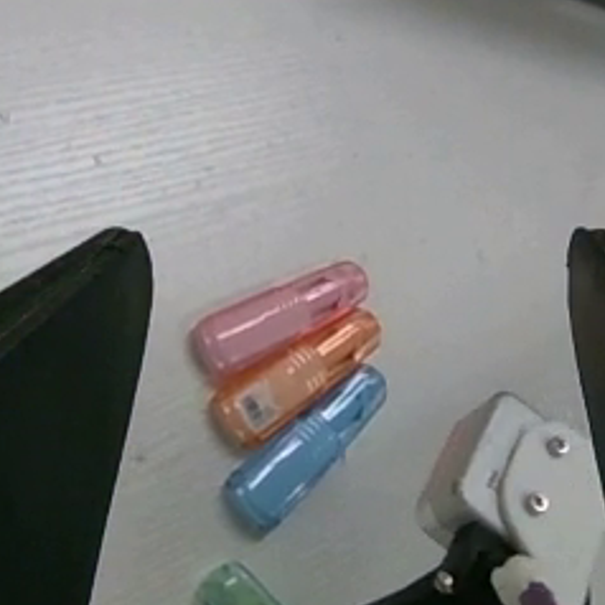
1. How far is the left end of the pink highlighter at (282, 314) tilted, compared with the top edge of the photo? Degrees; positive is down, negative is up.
26
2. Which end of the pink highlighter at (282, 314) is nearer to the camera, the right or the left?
Left
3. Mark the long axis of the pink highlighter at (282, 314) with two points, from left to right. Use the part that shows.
(197, 355) and (365, 274)
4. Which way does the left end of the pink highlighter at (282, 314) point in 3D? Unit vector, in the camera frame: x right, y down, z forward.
[-0.77, 0.36, -0.52]
